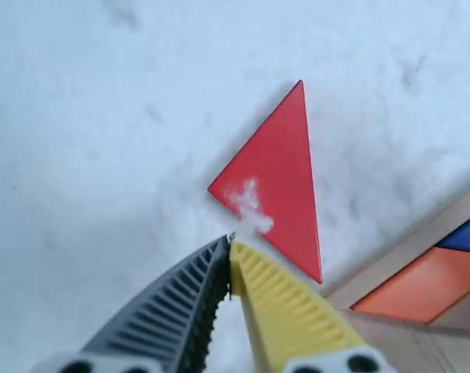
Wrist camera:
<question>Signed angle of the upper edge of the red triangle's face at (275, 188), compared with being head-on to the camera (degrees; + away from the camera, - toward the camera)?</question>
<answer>3</answer>
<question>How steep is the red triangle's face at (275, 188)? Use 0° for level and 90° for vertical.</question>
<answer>1°.</answer>
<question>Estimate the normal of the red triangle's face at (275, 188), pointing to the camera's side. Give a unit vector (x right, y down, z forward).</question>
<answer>x=-0.03, y=-0.05, z=-1.00</answer>
